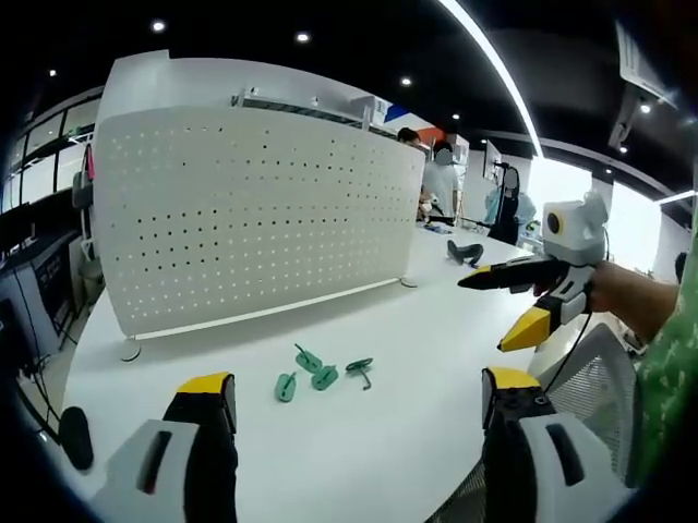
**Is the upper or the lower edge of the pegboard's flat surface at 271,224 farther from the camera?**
Lower

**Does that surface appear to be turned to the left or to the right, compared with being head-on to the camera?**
Right

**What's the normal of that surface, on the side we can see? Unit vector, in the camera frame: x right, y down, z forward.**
[0.60, 0.33, -0.72]

